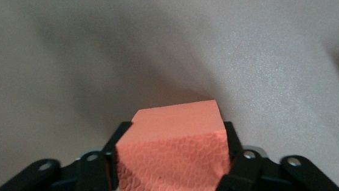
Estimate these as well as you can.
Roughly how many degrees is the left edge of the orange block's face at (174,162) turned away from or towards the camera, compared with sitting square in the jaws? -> 1 degree away.
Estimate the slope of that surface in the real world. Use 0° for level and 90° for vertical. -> 7 degrees.
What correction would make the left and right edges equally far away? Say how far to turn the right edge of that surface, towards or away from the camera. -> Turn it 5 degrees away from the camera.
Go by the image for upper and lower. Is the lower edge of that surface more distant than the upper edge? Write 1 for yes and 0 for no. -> 1
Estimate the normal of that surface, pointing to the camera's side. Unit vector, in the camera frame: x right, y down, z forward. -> [-0.11, 0.12, -0.99]
